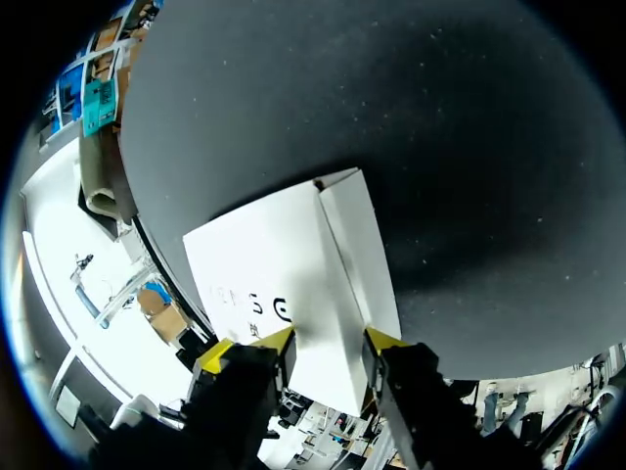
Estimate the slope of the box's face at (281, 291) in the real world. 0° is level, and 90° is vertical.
17°
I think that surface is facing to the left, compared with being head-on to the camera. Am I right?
Yes
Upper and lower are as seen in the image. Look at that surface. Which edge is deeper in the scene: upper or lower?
Lower
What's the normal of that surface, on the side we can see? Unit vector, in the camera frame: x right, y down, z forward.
[-0.61, 0.21, -0.76]
